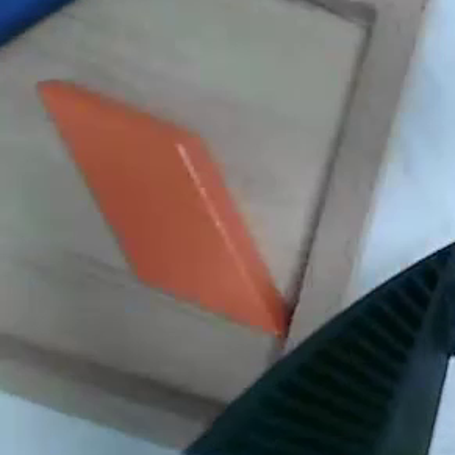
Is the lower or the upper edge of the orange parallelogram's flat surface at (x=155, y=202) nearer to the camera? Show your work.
Normal (right, down, forward): (-0.51, 0.31, -0.80)
Result: the upper edge
